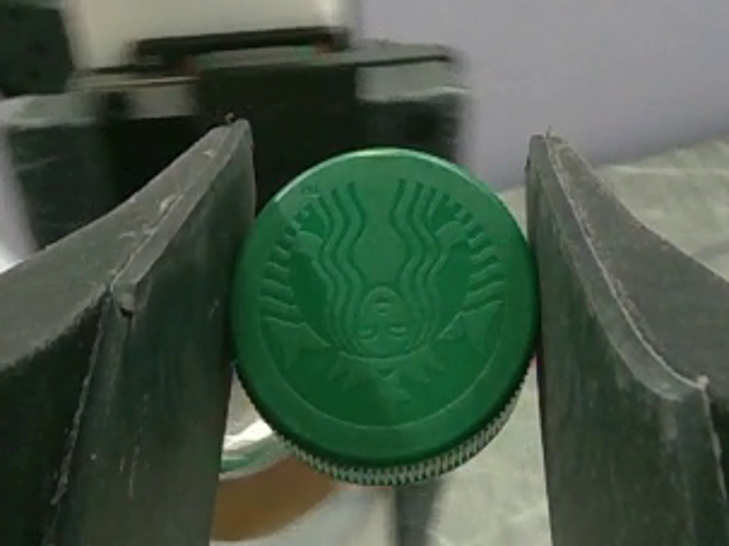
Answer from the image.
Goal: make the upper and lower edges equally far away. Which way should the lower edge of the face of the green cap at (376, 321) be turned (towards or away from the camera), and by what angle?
turn it away from the camera by 11 deg
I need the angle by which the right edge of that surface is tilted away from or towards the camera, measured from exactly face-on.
towards by 5 deg
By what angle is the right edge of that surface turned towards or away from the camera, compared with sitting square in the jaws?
towards by 2 deg
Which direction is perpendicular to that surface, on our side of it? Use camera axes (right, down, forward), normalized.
[-0.10, -0.24, -0.97]
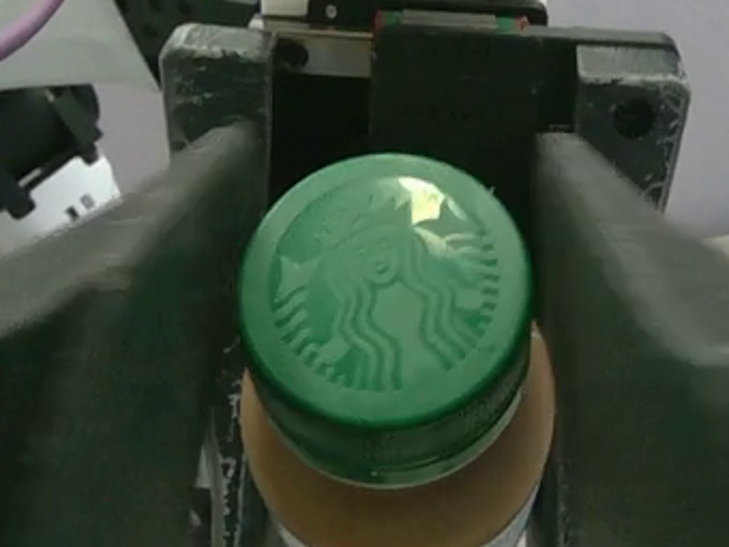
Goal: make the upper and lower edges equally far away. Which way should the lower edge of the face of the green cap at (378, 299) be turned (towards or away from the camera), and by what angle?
turn it away from the camera by 21 deg
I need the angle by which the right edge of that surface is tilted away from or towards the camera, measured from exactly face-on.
towards by 7 deg
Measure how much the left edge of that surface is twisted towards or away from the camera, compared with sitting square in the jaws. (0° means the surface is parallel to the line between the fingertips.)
away by 4 deg
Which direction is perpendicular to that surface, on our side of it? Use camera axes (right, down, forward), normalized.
[-0.13, -0.37, -0.92]
